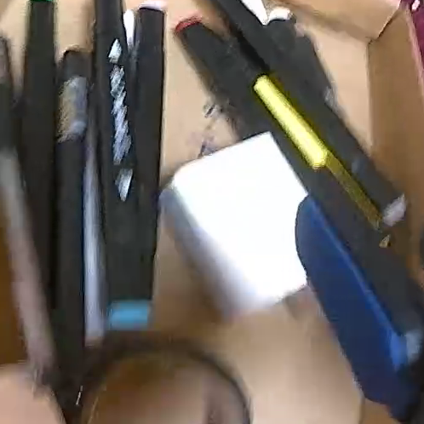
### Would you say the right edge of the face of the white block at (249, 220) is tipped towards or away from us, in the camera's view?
Away from us.

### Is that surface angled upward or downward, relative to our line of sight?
Upward.

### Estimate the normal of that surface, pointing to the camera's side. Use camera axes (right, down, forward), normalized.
[0.36, -0.35, -0.86]

